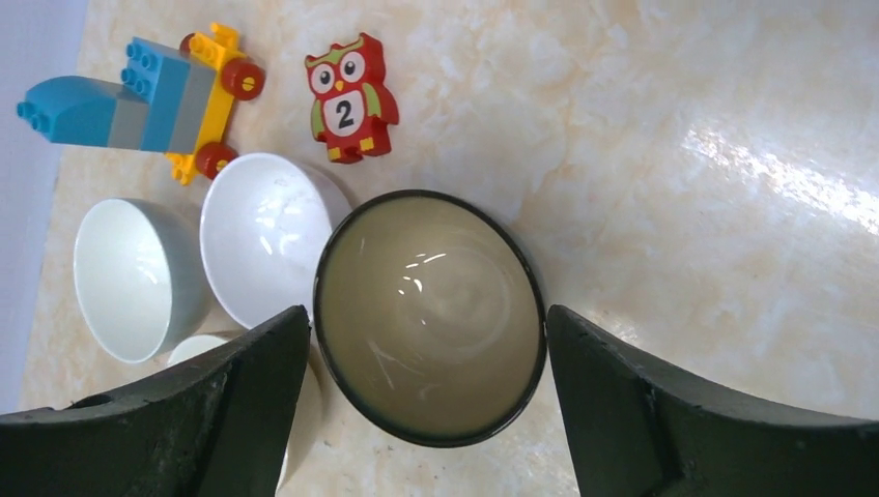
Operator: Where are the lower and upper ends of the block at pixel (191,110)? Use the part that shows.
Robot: (179,154) and (205,65)
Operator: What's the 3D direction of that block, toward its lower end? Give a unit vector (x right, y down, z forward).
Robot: [-0.45, 0.83, 0.33]
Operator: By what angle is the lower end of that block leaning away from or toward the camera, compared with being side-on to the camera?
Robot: 16° away
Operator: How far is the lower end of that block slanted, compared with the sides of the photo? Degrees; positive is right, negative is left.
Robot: -16
